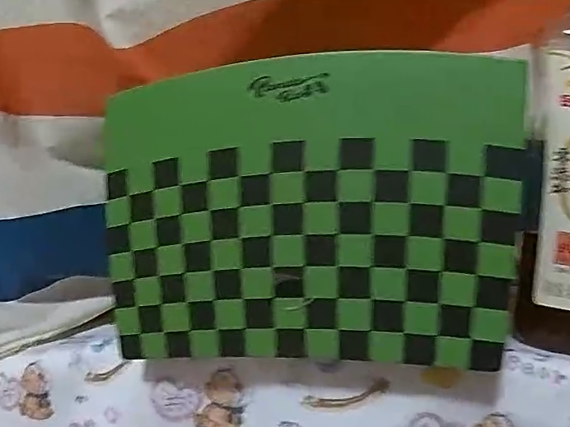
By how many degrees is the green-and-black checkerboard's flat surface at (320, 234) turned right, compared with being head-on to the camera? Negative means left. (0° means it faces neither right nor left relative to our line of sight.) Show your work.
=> Normal (right, down, forward): x=-0.30, y=0.01, z=-0.95
Result: -14
